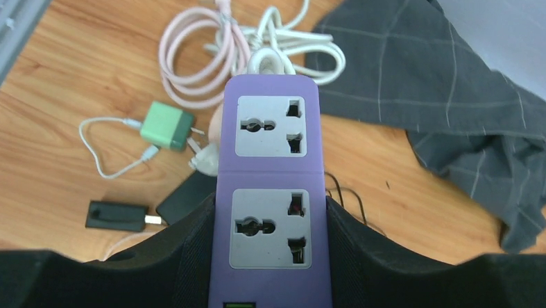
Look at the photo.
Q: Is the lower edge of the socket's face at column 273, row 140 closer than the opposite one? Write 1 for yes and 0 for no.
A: 1
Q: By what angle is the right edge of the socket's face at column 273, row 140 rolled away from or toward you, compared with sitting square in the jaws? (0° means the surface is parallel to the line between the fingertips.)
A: 0 deg
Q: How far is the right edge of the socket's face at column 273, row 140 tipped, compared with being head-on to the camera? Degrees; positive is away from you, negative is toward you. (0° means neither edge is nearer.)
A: -1
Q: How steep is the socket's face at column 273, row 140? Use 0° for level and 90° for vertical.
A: 22 deg
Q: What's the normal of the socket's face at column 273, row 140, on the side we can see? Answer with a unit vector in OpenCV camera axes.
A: x=-0.01, y=-0.39, z=-0.92
